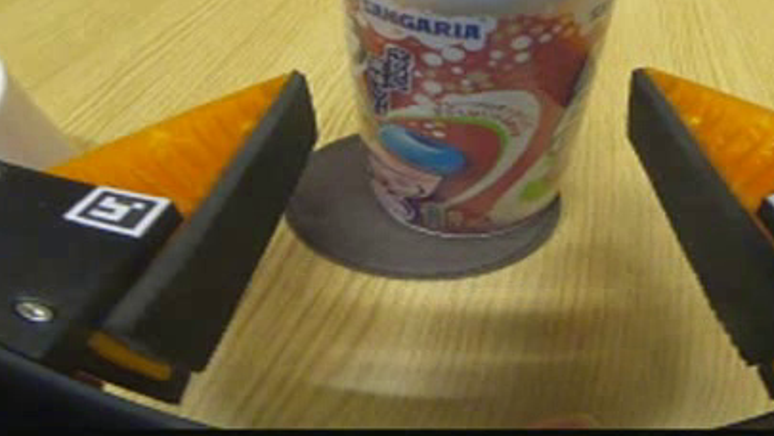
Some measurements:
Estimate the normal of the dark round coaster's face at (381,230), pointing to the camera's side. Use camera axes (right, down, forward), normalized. x=-0.06, y=-0.55, z=-0.84
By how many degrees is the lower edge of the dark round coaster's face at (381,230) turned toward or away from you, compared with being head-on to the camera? Toward by 32 deg
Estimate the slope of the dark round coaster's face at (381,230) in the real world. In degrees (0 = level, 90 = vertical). 1 deg
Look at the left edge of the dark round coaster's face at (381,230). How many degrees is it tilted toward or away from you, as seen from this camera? Away by 4 deg
